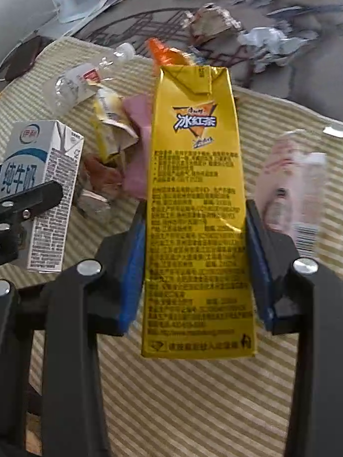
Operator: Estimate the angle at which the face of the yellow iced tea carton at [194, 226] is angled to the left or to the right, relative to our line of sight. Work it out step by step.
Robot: Normal (right, down, forward): [-0.07, -0.26, -0.96]
Result: 0°.
